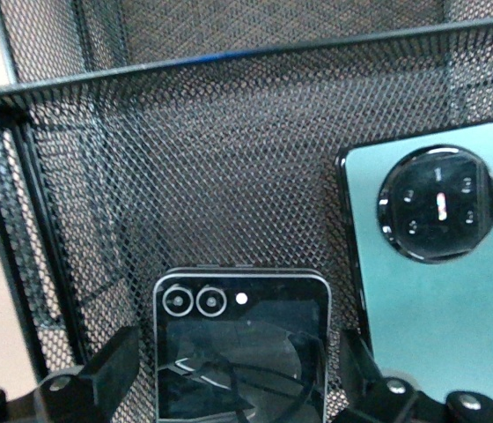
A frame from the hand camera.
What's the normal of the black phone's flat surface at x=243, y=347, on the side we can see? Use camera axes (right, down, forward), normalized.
[-0.05, 0.13, -0.99]
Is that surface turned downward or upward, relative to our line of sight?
downward
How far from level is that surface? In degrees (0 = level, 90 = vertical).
2°
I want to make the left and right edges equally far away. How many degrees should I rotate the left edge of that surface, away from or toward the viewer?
turn it 4° toward the viewer
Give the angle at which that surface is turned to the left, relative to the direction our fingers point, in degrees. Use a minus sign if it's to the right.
1
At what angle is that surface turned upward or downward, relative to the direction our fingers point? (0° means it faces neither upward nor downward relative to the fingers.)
1° downward
